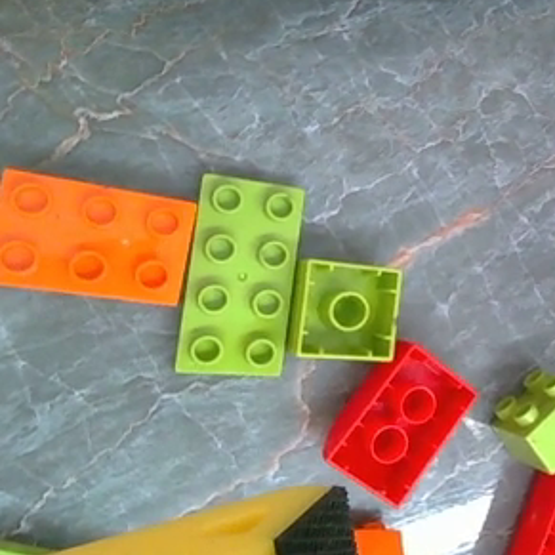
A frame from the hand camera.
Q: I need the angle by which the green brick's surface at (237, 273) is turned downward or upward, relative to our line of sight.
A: 1 degree up
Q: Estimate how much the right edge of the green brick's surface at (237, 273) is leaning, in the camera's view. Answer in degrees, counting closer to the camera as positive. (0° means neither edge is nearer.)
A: -8
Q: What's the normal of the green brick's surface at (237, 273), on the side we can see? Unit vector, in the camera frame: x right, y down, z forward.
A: (0.18, -0.01, -0.98)
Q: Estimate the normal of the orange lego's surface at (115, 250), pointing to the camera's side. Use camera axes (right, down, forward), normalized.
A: (0.17, -0.03, -0.98)
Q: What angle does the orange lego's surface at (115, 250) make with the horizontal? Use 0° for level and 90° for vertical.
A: 2 degrees
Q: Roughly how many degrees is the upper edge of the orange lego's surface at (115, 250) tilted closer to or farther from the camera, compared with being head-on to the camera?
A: 4 degrees farther
